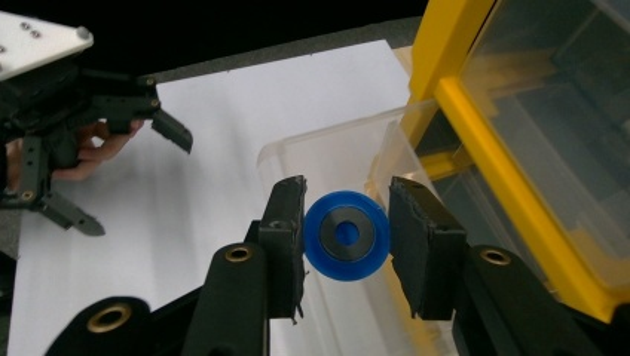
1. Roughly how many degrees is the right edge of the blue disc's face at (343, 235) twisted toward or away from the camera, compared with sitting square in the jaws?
6° toward
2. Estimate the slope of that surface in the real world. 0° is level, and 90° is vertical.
18°
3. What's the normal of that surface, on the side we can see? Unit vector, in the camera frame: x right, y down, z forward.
[-0.10, -0.21, -0.97]
